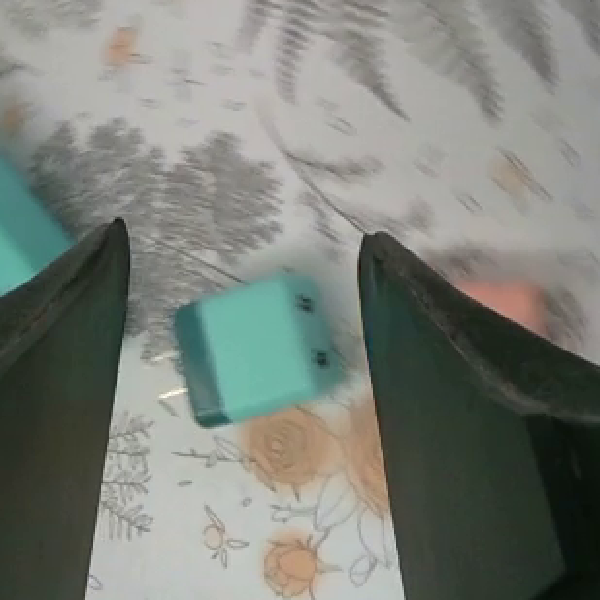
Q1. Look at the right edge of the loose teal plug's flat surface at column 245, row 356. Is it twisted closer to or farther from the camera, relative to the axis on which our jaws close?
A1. Closer.

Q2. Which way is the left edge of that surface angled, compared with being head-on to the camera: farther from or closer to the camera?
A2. Farther.

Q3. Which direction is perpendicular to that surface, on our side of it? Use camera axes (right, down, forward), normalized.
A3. x=-0.35, y=-0.01, z=-0.94

